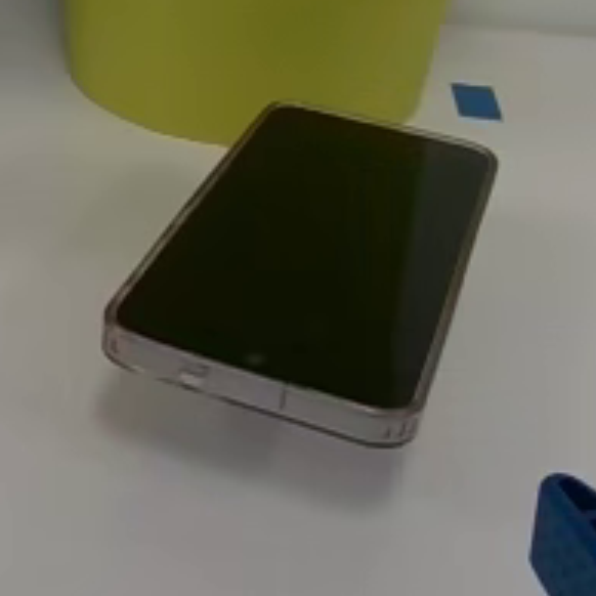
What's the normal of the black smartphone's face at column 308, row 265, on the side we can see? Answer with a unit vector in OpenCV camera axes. [0.16, -0.83, -0.54]
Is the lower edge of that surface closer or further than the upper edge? Closer
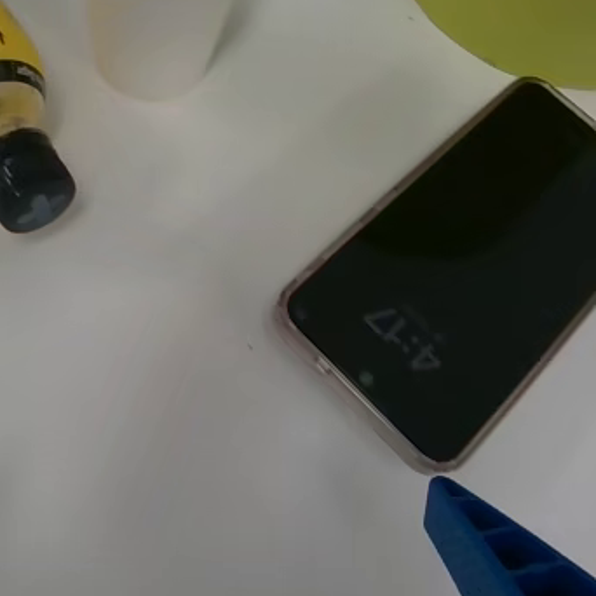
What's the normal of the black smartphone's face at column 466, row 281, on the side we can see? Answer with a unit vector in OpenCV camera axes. [0.28, -0.37, -0.89]
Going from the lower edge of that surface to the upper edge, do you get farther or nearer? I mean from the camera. Farther
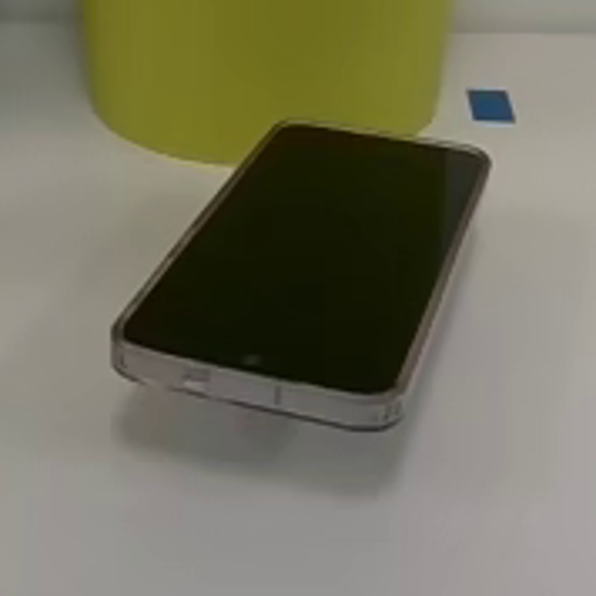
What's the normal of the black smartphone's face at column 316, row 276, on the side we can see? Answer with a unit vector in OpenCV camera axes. [0.05, -0.85, -0.52]
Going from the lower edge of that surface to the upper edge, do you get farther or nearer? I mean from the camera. Farther
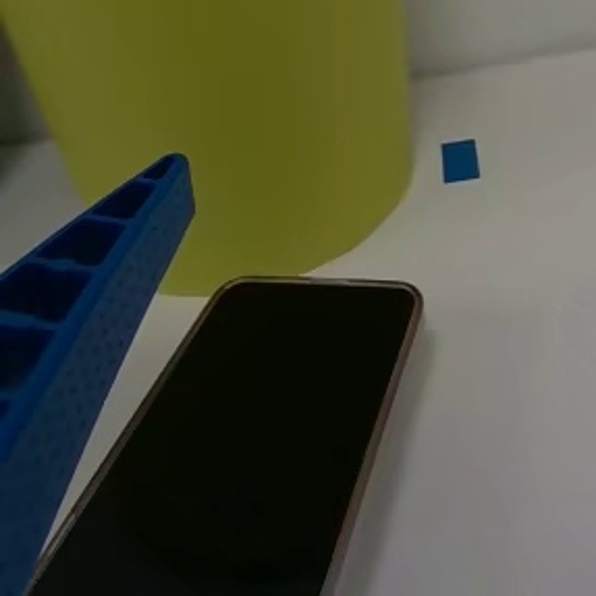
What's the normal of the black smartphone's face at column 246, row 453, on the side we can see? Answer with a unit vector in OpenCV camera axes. [-0.21, -0.74, -0.63]
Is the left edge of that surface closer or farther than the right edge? Farther
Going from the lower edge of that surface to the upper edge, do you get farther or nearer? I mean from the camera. Farther
